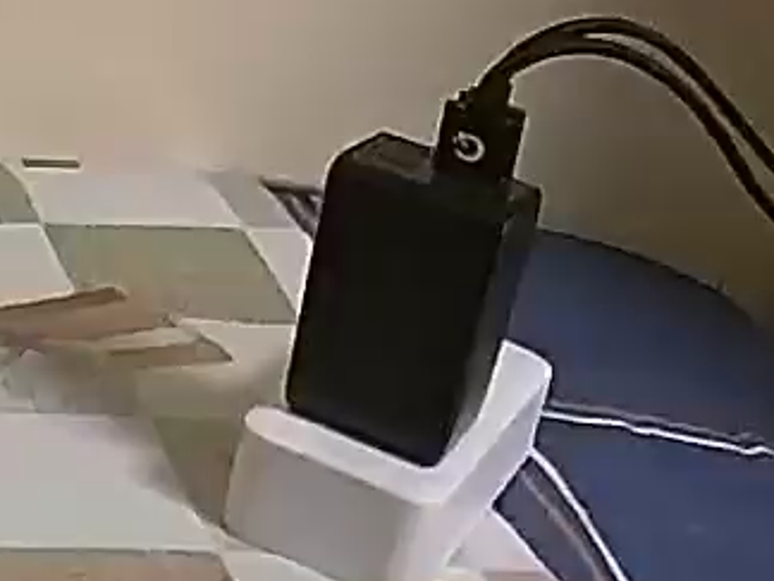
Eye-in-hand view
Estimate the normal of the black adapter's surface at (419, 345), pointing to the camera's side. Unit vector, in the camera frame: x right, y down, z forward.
x=-0.25, y=0.30, z=-0.92
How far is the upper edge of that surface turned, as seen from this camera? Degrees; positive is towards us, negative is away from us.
20
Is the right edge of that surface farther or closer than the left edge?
closer
